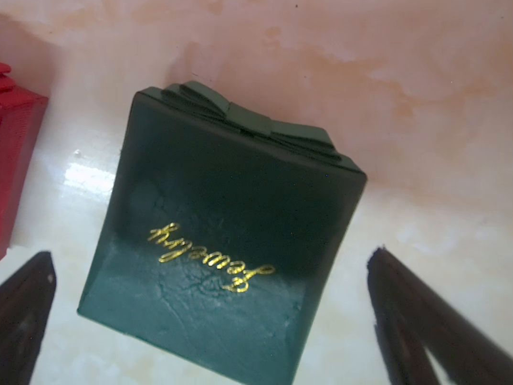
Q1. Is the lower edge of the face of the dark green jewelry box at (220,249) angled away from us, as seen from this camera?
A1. Yes

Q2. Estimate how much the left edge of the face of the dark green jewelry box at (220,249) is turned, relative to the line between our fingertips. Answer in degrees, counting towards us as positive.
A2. -5

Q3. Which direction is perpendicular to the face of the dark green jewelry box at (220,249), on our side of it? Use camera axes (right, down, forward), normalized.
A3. (0.05, 0.38, -0.92)

